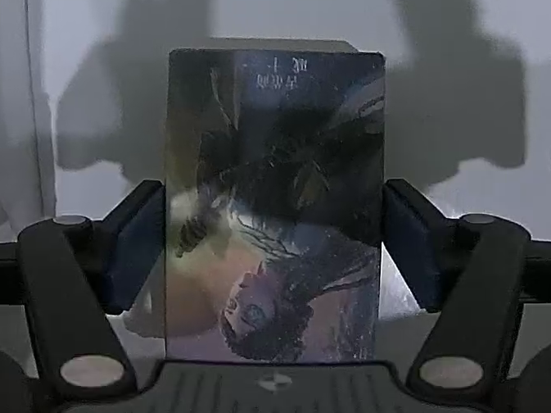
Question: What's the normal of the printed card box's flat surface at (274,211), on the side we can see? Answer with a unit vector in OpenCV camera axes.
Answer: [-0.03, 0.00, -1.00]

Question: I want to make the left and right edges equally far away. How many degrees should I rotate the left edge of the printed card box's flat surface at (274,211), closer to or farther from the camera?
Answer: Turn it 2° closer to the camera

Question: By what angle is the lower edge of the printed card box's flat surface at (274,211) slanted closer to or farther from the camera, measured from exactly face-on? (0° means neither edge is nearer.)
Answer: 0°

